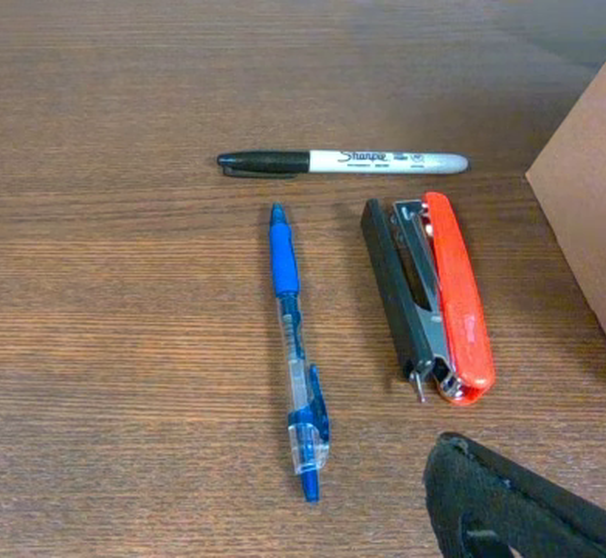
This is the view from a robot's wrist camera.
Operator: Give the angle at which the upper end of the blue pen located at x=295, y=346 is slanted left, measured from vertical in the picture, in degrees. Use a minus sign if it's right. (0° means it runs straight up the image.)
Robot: 9
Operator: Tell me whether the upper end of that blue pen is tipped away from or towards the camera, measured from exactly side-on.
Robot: away
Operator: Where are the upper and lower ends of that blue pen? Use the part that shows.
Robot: x=273, y=204 and x=319, y=501
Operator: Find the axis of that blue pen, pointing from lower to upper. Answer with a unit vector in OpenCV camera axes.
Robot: x=-0.15, y=-0.84, z=0.52
